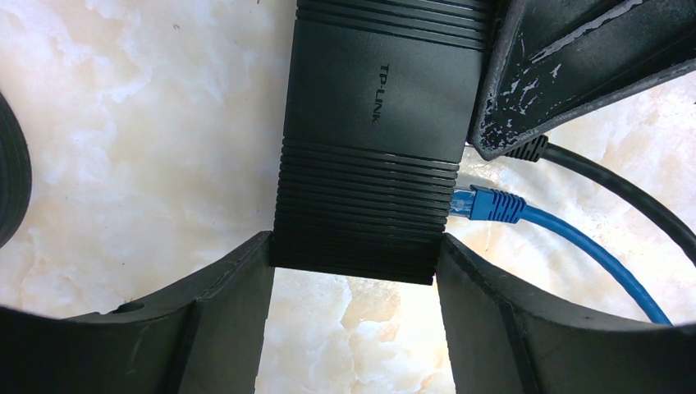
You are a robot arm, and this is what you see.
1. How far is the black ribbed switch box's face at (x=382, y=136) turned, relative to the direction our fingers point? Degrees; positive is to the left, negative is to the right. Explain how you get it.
Normal (right, down, forward): [0.02, 0.26, -0.96]
Fingers: [0.01, -0.76, 0.65]
Result: -3
